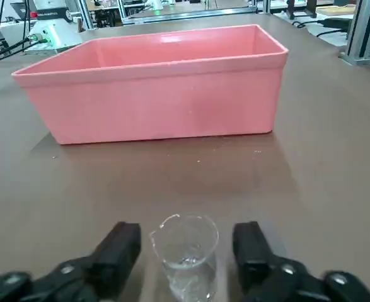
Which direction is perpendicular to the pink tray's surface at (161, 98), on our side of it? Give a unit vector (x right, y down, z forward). (-0.08, 0.64, -0.77)
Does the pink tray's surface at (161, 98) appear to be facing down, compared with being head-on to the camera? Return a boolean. true
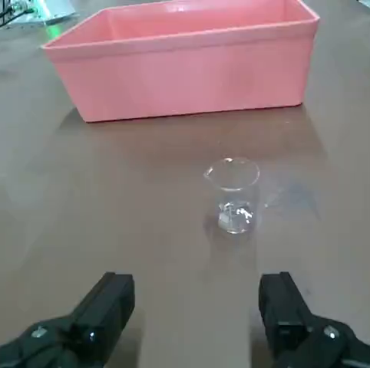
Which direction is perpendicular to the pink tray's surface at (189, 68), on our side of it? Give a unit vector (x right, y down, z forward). (-0.08, 0.72, -0.69)
